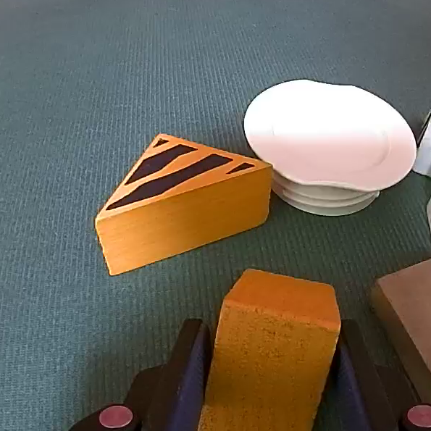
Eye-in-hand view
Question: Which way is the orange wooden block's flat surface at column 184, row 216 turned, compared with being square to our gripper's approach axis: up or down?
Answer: down

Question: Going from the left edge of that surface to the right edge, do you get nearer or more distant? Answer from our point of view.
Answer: more distant

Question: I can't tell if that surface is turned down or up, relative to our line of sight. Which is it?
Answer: down

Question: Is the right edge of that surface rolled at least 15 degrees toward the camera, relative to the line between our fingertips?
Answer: no

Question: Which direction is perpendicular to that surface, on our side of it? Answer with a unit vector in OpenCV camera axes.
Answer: [0.39, 0.69, -0.61]

